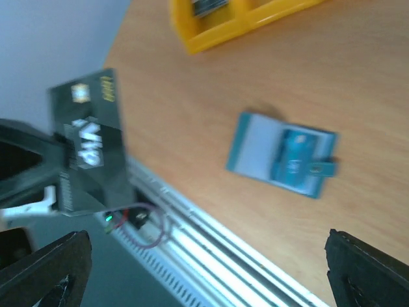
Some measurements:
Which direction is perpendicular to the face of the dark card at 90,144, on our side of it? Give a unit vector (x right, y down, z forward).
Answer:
x=-0.20, y=-0.02, z=-0.98
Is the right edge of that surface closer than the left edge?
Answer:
Yes
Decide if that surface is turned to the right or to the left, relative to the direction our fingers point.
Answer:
Left
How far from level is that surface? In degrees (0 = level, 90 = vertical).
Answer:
18°
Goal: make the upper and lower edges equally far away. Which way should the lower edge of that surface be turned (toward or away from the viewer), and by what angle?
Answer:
Turn it 3° away from the viewer
